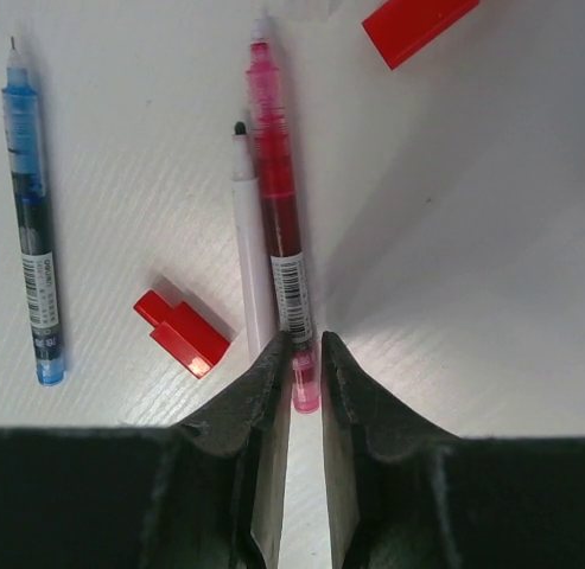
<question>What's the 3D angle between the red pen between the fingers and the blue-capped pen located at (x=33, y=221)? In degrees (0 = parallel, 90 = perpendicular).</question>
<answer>15°</answer>
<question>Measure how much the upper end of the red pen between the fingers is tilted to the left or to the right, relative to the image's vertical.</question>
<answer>To the left by 8°</answer>
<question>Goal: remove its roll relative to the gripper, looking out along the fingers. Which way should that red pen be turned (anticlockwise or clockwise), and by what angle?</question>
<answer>Turn it clockwise by 8°</answer>
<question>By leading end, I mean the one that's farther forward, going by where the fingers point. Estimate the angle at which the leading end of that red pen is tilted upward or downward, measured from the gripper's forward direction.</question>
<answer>Upward by 59°</answer>
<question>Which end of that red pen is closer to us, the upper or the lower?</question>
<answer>The upper end</answer>
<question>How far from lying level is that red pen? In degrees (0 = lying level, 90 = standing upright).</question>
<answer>3°</answer>
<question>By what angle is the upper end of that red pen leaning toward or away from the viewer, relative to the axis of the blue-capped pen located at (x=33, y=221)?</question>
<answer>Away from the viewer by 6°</answer>
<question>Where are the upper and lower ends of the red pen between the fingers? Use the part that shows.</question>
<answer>(x=255, y=19) and (x=309, y=412)</answer>
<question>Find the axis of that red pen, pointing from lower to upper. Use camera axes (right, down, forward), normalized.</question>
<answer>[-0.13, -0.93, -0.34]</answer>
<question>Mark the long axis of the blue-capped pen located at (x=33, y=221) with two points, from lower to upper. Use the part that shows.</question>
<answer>(x=53, y=384) and (x=12, y=38)</answer>
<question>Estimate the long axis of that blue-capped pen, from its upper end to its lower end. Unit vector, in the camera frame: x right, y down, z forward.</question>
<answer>[-0.12, 0.89, 0.43]</answer>
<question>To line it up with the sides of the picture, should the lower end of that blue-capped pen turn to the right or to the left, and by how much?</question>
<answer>Turn it to the left by 7°</answer>
